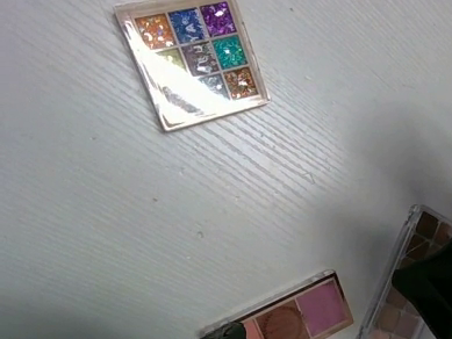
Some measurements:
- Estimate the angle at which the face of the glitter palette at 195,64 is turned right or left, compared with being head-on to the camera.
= right by 8°
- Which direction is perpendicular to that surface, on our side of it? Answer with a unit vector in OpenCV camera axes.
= (0.17, -0.04, -0.98)
